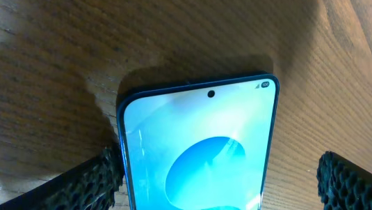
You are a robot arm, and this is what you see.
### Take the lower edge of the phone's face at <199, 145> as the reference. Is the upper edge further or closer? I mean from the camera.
Closer

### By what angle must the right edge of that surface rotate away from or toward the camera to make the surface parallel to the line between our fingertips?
Turn it toward the camera by 25 deg

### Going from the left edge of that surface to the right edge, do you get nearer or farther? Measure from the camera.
Farther

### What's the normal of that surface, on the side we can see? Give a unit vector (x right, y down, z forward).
(0.30, 0.44, -0.84)

